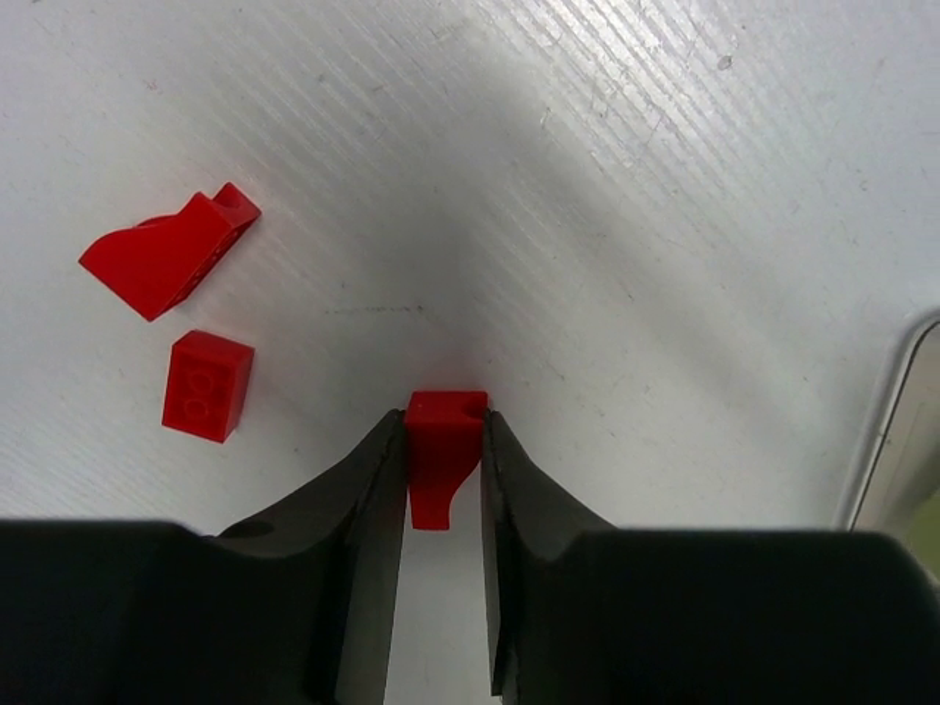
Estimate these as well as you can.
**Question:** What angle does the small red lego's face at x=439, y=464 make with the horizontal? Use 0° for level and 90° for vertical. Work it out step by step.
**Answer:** Normal (right, down, forward): [0.02, 0.54, -0.84]
Up: [-0.04, 0.40, -0.91]
Result: 9 degrees

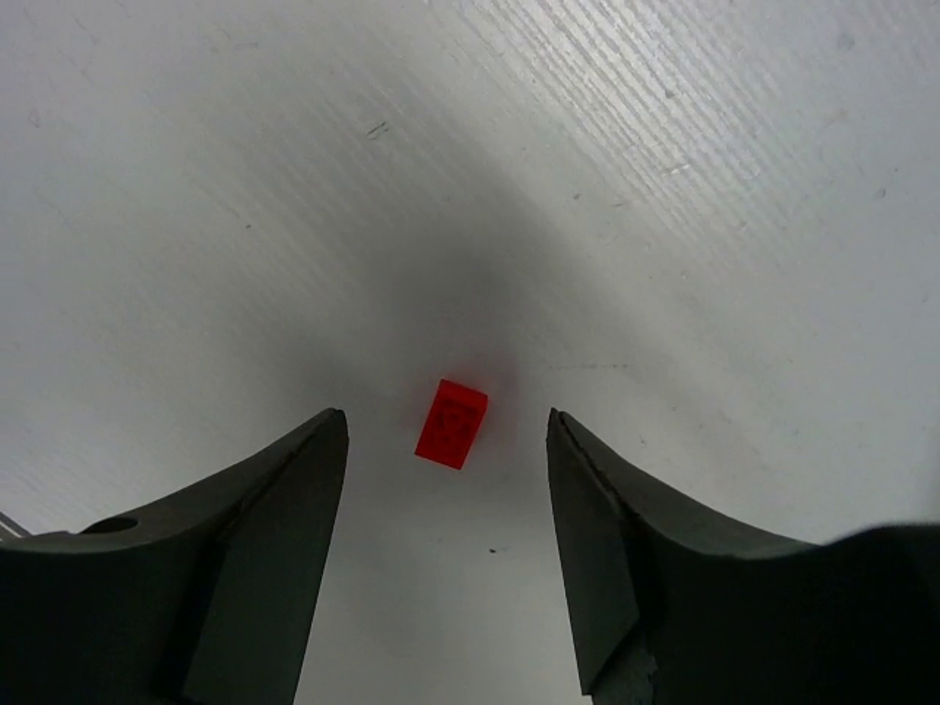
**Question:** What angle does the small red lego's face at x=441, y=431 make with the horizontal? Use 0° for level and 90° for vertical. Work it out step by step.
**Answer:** Normal (right, down, forward): [0.02, 0.30, -0.95]
Up: [-0.06, 0.35, -0.93]
Result: 5 degrees

